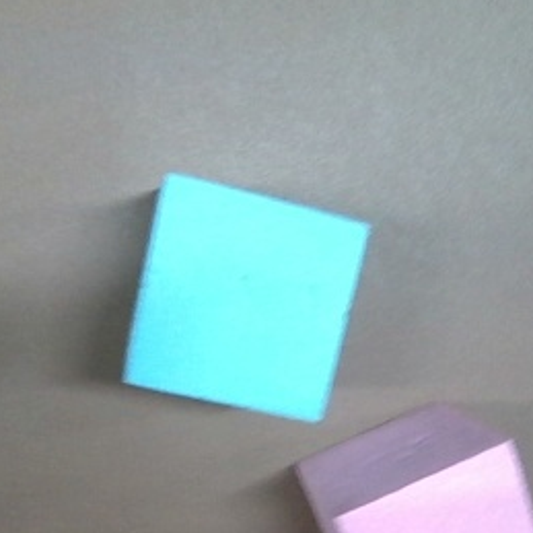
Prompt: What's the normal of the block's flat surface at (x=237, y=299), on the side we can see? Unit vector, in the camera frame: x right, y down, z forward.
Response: (0.19, 0.04, -0.98)

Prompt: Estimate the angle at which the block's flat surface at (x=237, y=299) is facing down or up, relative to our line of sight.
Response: Down by 4°

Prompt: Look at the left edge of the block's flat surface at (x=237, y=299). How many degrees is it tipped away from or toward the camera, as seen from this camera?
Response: Toward by 9°

